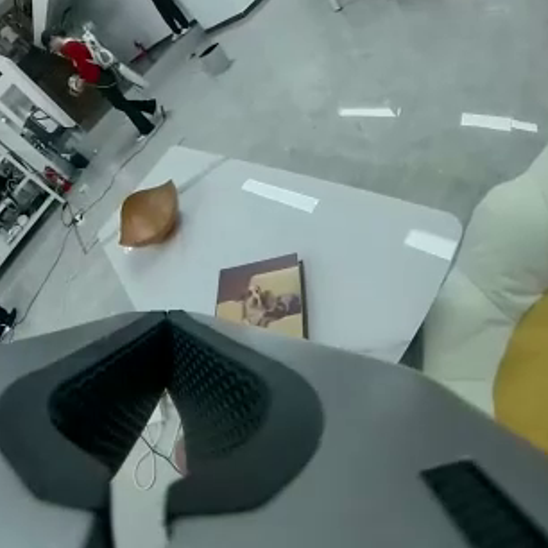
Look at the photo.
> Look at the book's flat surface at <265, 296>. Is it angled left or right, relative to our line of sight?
Left
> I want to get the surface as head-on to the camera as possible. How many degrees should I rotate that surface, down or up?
Turn it down by 21°
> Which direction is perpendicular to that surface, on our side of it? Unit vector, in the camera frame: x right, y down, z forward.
[-0.40, -0.38, -0.84]
